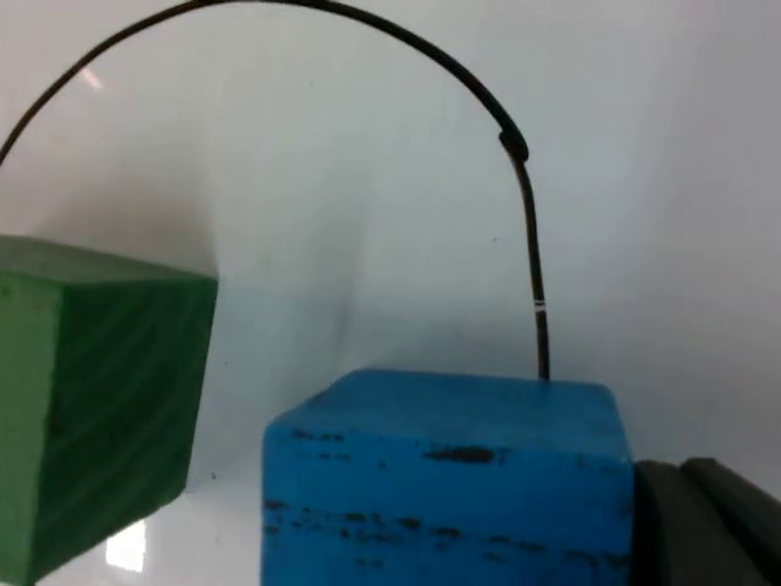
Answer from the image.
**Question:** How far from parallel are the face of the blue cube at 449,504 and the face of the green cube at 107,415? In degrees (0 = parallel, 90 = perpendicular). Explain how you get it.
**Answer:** Normal (right, down, forward): x=-0.22, y=0.01, z=-0.98
Other normal: x=0.95, y=0.17, z=-0.26
Result: 88°

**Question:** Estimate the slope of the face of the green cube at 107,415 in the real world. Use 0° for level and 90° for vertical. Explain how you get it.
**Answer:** Normal (right, down, forward): x=0.95, y=0.17, z=-0.26
Up: x=-0.25, y=0.02, z=-0.97
Result: 89°

